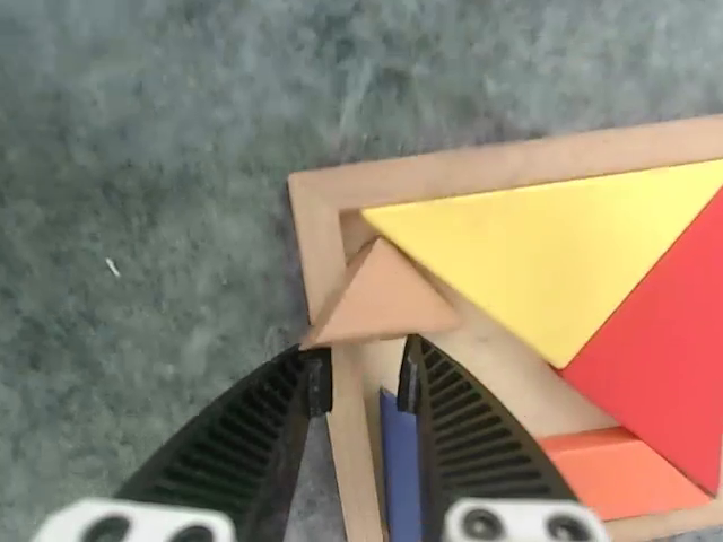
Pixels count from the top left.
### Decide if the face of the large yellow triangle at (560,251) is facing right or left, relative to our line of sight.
right

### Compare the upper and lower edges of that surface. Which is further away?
the lower edge

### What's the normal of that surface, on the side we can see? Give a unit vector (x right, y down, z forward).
[0.09, 0.24, -0.97]

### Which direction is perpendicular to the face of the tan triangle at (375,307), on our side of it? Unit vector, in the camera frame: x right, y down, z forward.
[0.22, -0.16, -0.96]

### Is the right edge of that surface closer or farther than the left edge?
farther

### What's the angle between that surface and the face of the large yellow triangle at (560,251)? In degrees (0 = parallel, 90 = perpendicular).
24 degrees

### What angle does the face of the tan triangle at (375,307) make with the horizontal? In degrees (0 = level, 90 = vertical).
24 degrees

